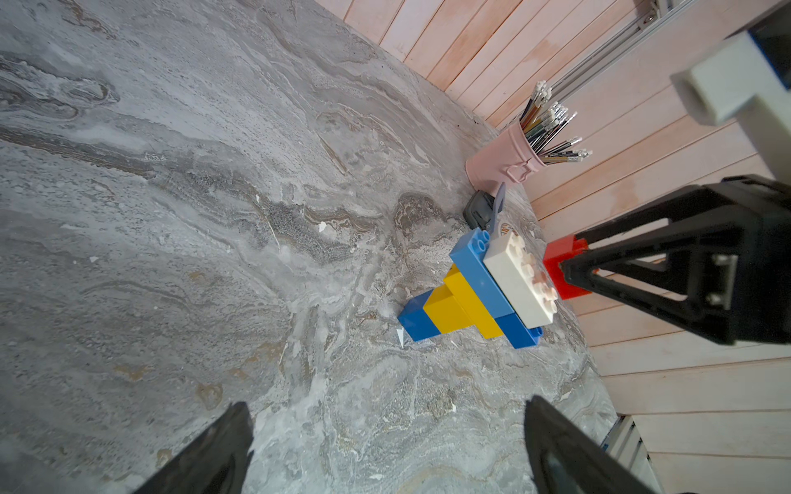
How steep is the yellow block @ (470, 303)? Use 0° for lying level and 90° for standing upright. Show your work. Ends: upper (447, 269); lower (495, 339)
Axis, lower to upper (right, down, forward): (-0.60, -0.79, -0.09)
Up: (0.63, -0.40, -0.67)
Result: 0°
